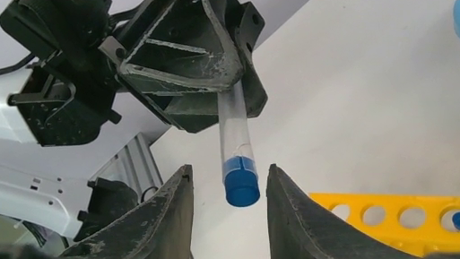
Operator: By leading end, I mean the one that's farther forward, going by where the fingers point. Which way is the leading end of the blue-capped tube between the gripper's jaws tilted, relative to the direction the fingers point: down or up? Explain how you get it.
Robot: Ends: upper (229, 83); lower (243, 206)
Axis, lower to upper (right, down, forward): (-0.06, -0.64, 0.76)
Fingers: (0.01, -0.78, 0.63)
Result: Down
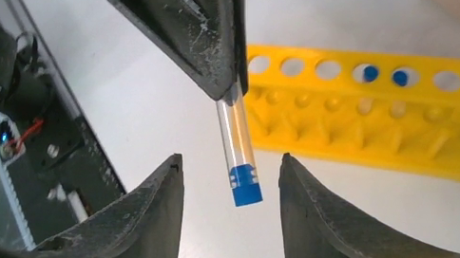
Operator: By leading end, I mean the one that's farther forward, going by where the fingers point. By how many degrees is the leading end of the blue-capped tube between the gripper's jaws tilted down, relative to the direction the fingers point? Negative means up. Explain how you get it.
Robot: Ends: upper (226, 83); lower (248, 205)
Axis, lower to upper (right, down, forward): (-0.18, -0.97, 0.15)
Fingers: (0.01, -0.80, 0.60)
Result: -29
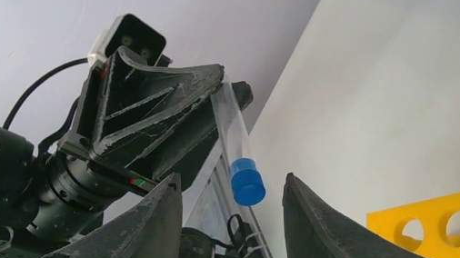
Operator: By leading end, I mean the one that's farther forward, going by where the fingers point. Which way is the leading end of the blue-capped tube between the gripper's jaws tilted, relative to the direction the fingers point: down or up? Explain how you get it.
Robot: Ends: upper (218, 83); lower (252, 205)
Axis, lower to upper (right, down, forward): (-0.17, -0.61, 0.77)
Fingers: (0.01, -0.76, 0.65)
Result: Down
